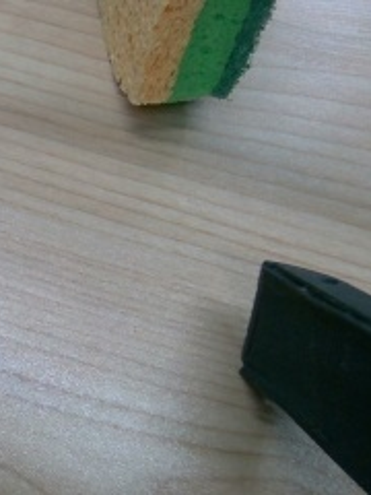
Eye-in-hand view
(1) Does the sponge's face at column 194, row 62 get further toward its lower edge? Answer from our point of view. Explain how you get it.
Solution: Normal (right, down, forward): x=0.25, y=0.77, z=-0.59
Result: yes
